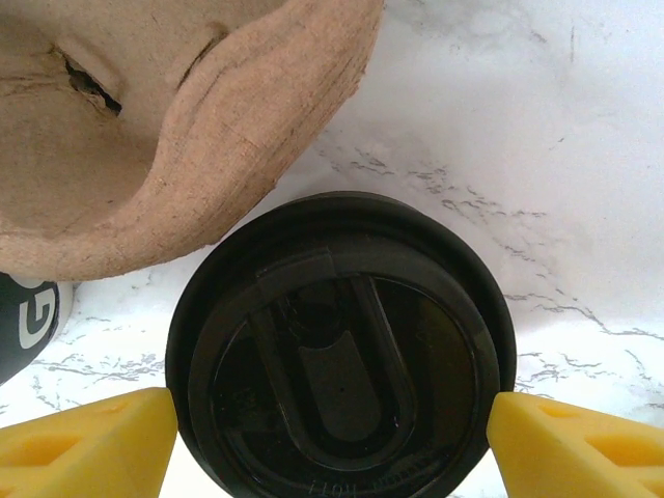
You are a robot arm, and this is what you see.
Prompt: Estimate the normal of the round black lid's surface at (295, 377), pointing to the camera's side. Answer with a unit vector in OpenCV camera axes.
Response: [-0.01, 0.18, -0.98]

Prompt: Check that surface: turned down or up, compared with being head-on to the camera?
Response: Down

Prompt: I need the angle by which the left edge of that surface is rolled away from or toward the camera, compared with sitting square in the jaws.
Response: 0°

